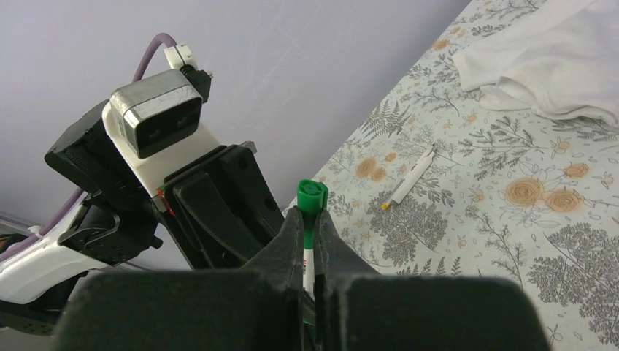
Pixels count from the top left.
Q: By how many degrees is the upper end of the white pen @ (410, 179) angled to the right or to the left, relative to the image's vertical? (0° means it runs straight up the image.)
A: 38° to the right
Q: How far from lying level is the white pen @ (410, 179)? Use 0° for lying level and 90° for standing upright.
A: 0°
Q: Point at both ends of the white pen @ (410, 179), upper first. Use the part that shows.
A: (436, 146) and (385, 211)
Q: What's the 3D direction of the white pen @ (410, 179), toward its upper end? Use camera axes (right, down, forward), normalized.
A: [0.61, -0.79, -0.03]
